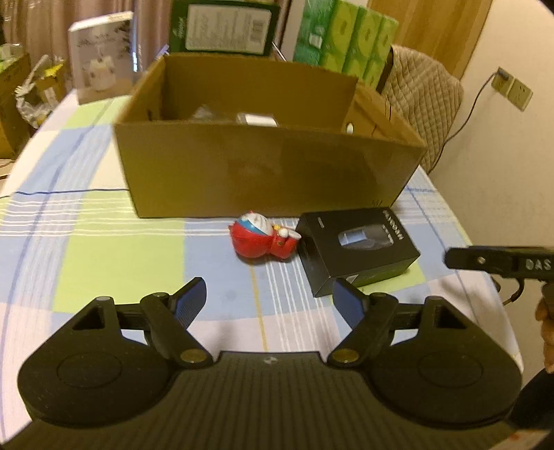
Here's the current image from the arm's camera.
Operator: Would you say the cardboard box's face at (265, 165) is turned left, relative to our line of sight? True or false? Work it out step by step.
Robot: Normal (right, down, forward): (0.16, 0.80, -0.58)
Result: false
